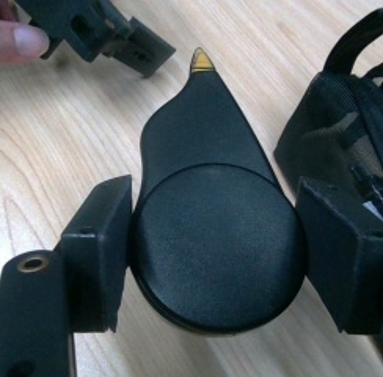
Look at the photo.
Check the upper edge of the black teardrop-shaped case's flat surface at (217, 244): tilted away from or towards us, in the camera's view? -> Away
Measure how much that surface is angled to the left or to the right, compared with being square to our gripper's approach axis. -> 0 degrees
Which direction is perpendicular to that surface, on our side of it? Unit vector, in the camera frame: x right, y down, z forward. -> [0.04, -0.42, -0.91]
